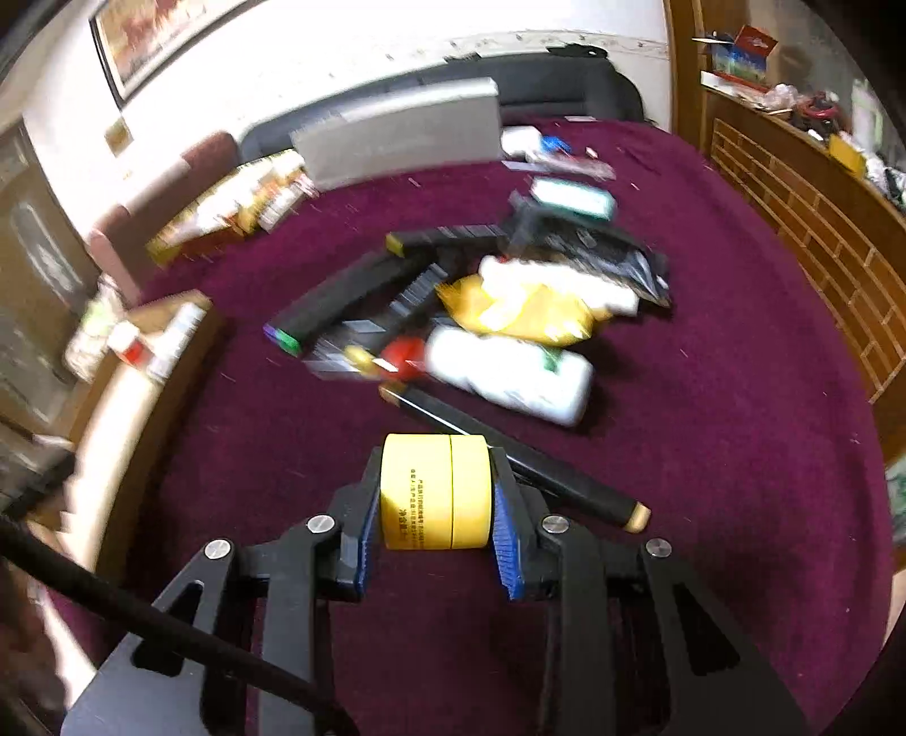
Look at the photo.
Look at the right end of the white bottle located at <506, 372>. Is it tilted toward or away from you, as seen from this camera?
Toward me.
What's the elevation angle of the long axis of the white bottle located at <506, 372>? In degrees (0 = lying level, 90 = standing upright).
4 deg.
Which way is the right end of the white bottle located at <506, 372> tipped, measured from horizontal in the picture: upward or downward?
Downward.
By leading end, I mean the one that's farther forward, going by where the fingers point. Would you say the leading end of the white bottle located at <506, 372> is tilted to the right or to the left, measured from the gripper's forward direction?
To the left.
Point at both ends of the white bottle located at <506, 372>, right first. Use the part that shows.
<589, 398> and <422, 348>
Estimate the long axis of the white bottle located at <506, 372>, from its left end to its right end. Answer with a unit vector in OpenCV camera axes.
[0.84, 0.26, -0.47]
